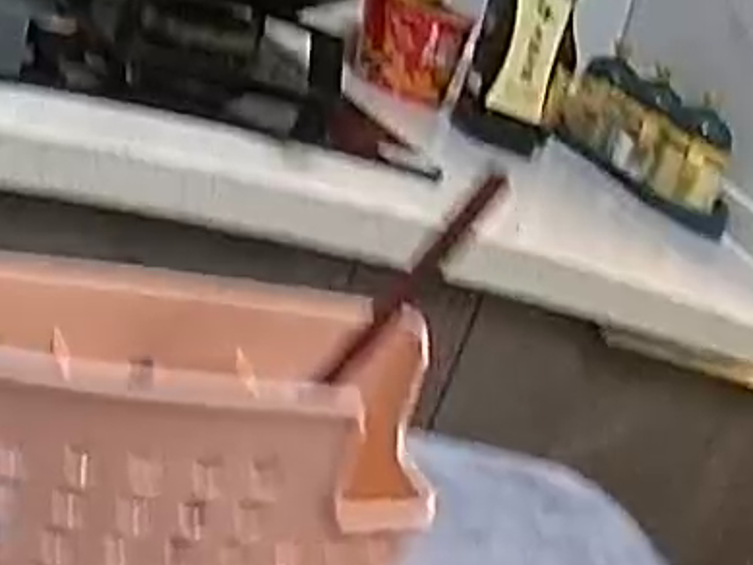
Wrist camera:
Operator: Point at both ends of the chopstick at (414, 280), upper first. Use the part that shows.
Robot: (503, 172) and (321, 387)
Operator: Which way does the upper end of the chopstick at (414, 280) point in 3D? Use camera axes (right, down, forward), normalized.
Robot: x=0.67, y=-0.74, z=-0.08
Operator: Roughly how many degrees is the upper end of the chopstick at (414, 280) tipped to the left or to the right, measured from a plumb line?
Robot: 22 degrees right
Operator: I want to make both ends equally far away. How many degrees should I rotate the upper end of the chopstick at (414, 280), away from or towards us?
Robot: Turn it 3 degrees away from us
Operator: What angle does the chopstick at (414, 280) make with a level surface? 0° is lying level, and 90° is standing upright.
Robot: 65 degrees
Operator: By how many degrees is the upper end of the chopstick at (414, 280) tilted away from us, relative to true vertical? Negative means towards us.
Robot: 14
